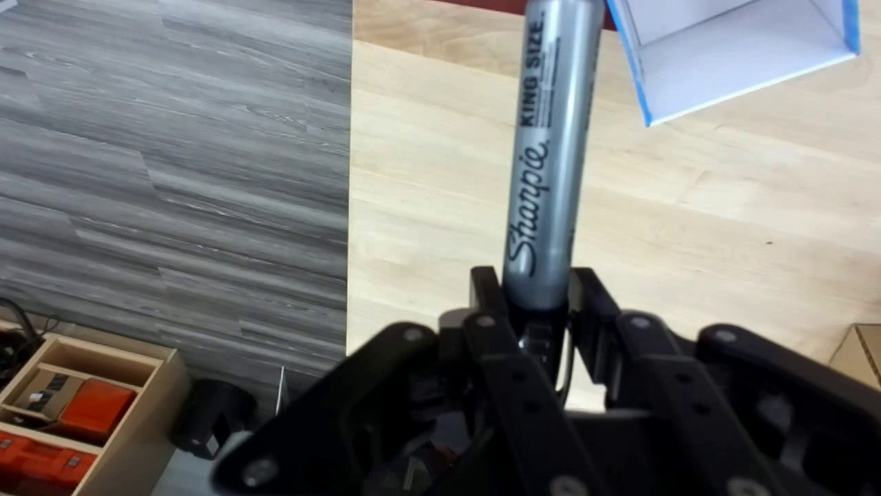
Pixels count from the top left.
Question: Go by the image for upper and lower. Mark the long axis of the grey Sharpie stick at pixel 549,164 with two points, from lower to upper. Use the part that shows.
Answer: 534,311 and 566,0

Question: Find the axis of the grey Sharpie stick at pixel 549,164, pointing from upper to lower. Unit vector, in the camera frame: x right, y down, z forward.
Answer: [-0.04, 0.95, 0.31]

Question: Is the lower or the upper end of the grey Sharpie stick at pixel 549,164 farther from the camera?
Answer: the lower end

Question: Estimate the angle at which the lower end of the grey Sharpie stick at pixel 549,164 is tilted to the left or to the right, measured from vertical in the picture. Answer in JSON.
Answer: {"direction": "left", "degrees": 6}

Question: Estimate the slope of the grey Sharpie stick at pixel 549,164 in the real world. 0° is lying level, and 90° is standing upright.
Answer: 27°

